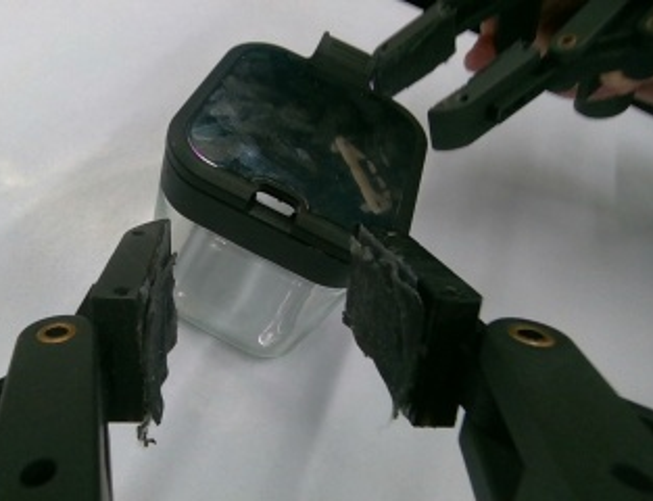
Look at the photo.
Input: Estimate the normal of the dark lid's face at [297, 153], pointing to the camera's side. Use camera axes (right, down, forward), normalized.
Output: (0.40, -0.53, -0.75)
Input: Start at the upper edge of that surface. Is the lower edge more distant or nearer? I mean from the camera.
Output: Nearer
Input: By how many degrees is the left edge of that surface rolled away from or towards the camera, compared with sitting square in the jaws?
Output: Towards by 12 deg
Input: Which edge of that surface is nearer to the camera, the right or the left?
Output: Left
